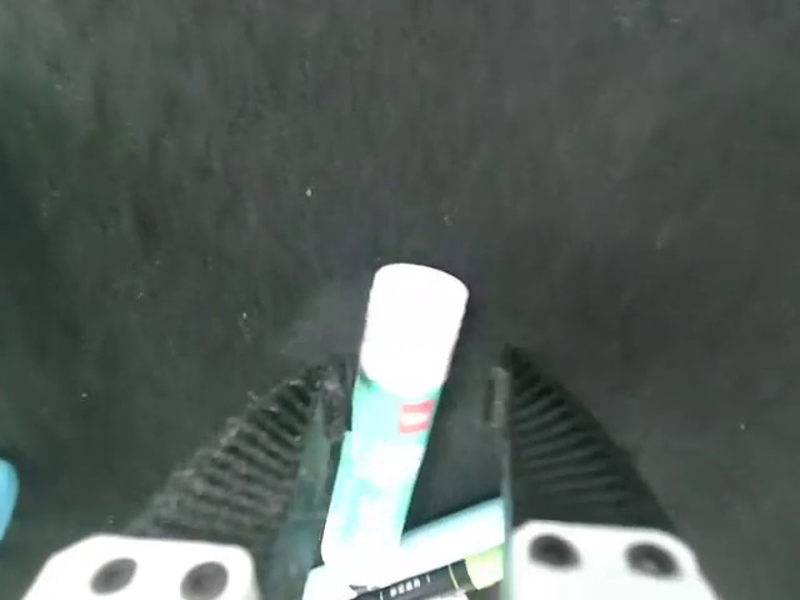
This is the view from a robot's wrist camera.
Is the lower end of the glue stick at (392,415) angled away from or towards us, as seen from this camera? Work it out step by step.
Ends: lower (351,582); upper (428,267)
Axis, upper to lower (right, down, forward): x=-0.21, y=0.90, z=0.38
Result: away from us

